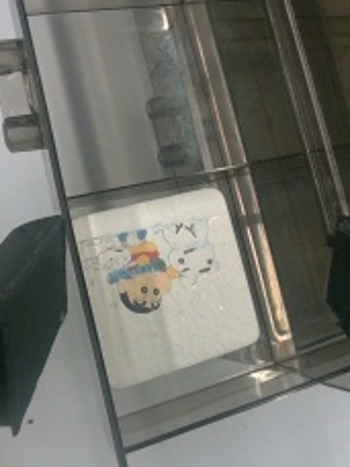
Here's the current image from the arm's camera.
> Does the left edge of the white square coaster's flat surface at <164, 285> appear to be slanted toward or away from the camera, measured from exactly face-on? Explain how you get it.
Normal (right, down, forward): (0.29, -0.11, -0.95)
Result: Toward the camera.
